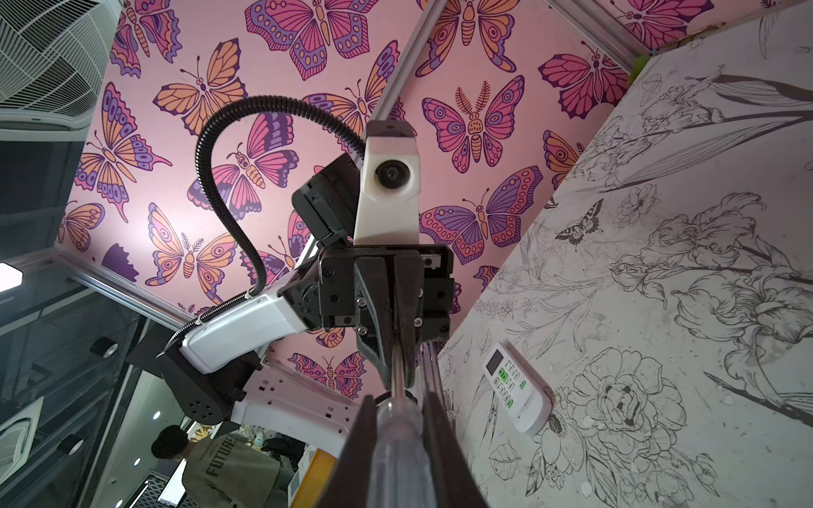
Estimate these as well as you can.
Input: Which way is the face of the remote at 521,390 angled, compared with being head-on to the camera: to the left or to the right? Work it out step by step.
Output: Normal (right, down, forward): x=-0.85, y=-0.50, z=-0.19
Result: To the left.
